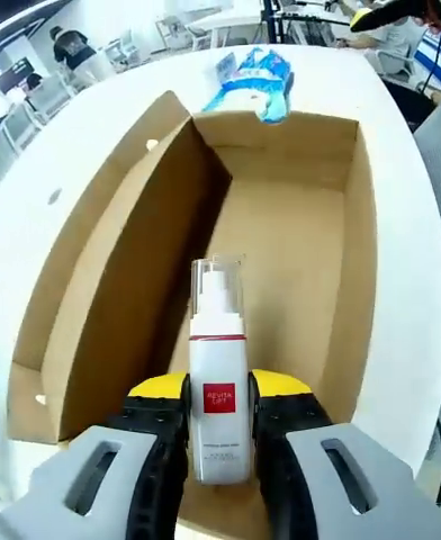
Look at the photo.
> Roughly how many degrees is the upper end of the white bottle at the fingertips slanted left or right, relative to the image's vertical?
Left by 3°.
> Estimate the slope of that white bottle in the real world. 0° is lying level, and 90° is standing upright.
1°.
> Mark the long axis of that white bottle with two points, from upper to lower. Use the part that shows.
(212, 258) and (225, 484)
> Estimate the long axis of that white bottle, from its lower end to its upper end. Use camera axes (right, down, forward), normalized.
[-0.05, -0.92, 0.38]
